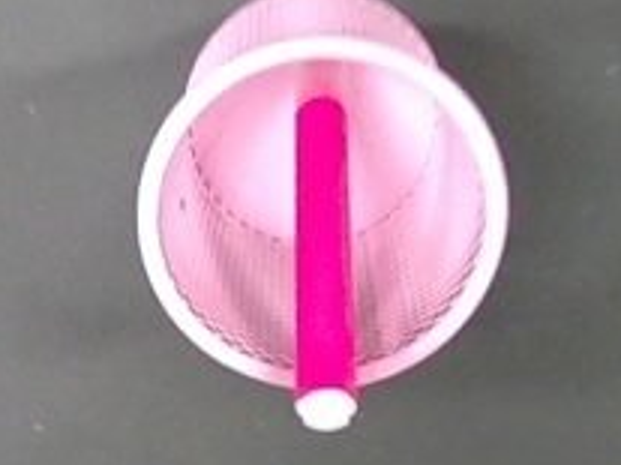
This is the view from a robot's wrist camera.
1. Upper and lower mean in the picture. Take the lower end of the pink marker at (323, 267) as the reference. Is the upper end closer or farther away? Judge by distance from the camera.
Farther away.
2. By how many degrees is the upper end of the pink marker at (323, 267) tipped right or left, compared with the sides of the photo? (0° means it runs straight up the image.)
0 deg.
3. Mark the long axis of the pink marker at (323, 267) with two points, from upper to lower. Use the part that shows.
(322, 97) and (323, 430)
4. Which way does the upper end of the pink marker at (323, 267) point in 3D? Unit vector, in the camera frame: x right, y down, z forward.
(0.00, -0.76, 0.65)
